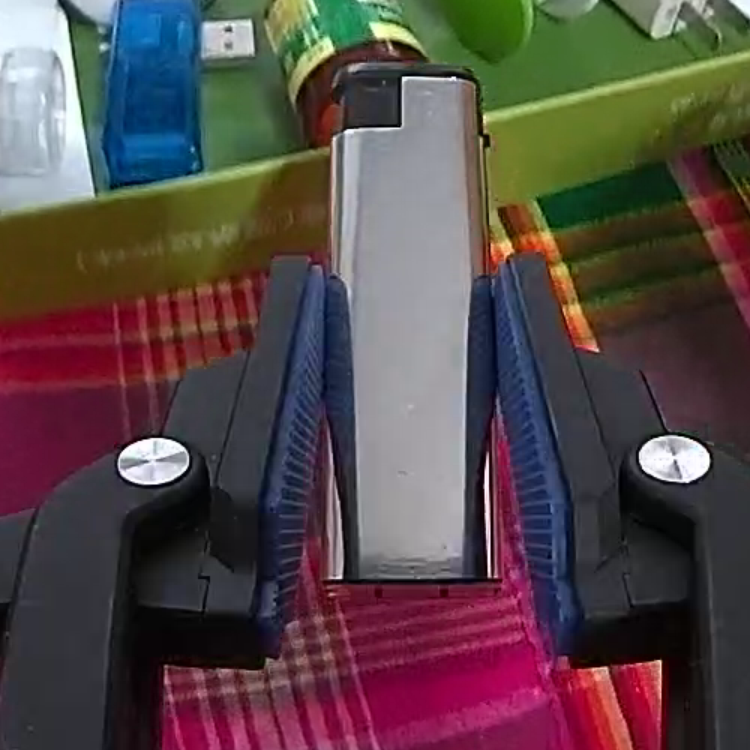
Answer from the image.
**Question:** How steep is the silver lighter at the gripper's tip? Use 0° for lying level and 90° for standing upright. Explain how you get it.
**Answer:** Ends: upper x=416, y=62; lower x=412, y=585
Axis, lower to upper (right, down, forward): (0.02, -0.97, 0.23)
Up: (0.07, -0.43, -0.90)
Result: 12 degrees

